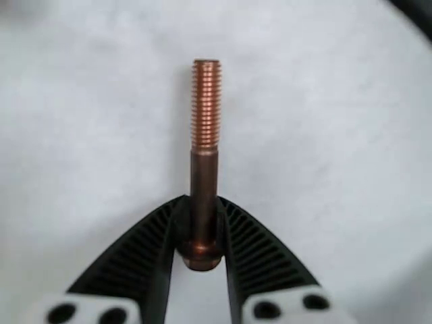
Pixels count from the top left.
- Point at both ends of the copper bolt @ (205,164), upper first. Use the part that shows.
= (208,59) and (202,270)
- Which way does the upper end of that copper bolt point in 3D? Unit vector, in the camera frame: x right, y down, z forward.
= x=0.03, y=-0.95, z=-0.30
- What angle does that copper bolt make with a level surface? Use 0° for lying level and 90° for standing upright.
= 9°
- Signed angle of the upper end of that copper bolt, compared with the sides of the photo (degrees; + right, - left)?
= 1
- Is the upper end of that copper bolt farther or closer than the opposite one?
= closer
